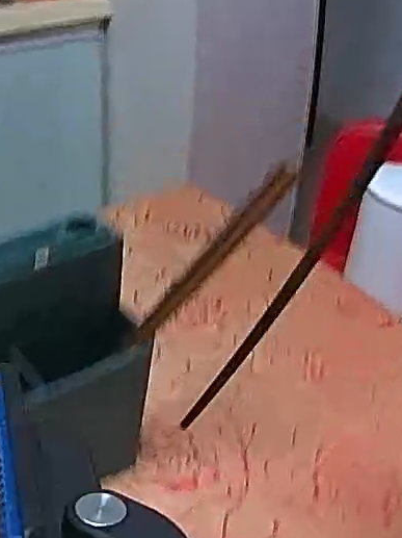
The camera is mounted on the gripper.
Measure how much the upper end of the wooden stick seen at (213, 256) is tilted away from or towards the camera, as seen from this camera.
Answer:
towards the camera by 15°
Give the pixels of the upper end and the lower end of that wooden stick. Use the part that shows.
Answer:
(292, 165) and (130, 343)
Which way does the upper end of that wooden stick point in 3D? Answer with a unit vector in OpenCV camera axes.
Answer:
x=0.66, y=-0.70, z=-0.27
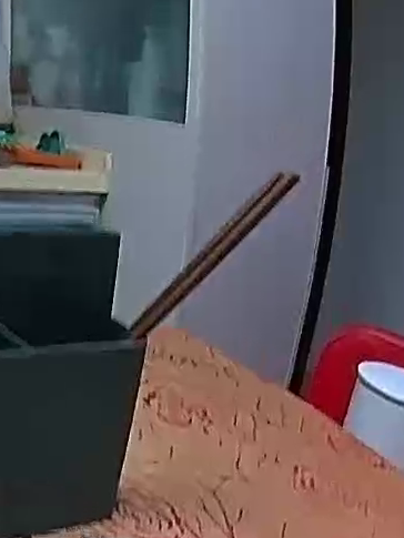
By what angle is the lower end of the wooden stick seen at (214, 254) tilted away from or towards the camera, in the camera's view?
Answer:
towards the camera by 4°
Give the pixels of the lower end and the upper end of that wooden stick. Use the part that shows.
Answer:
(132, 336) and (293, 172)
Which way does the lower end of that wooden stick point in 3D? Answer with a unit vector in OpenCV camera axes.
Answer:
x=-0.71, y=0.70, z=-0.04
